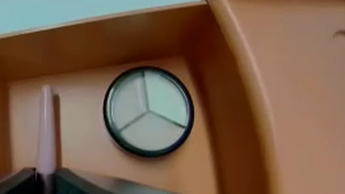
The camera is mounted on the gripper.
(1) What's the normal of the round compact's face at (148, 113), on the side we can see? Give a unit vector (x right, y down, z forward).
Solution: (0.34, -0.27, -0.90)
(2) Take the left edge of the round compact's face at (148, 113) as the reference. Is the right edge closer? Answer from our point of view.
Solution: no
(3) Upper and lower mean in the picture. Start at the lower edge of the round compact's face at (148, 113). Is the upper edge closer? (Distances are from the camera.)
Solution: no
